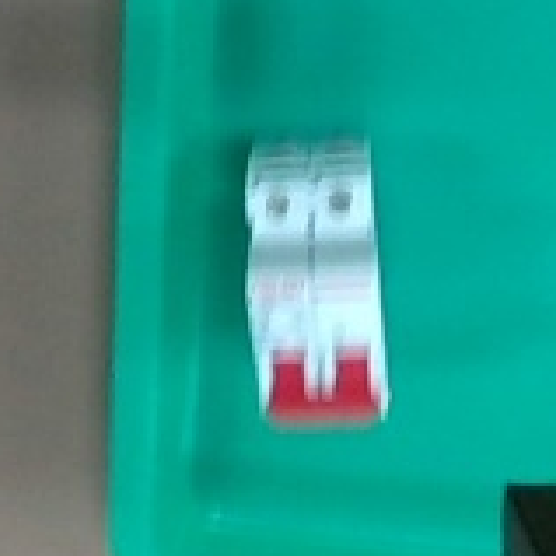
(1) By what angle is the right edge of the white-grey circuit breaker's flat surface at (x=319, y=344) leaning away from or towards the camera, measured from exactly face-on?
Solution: 0°
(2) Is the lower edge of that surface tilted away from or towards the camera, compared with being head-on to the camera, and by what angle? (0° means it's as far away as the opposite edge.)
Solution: 20° away from the camera
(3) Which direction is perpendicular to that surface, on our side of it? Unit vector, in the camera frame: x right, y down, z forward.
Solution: (-0.02, 0.31, -0.95)
